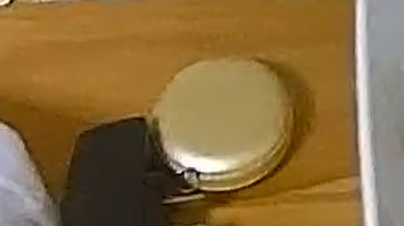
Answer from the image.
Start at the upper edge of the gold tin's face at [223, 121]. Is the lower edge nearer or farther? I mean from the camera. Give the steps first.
Normal (right, down, forward): [-0.14, -0.63, -0.77]
Result: nearer
